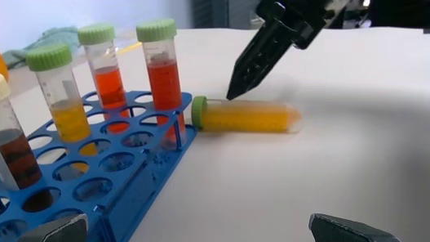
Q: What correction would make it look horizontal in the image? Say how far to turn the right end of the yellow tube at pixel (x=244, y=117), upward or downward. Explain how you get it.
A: Ends: right (x=300, y=119); left (x=191, y=115)
Result: Turn it upward by 2 degrees
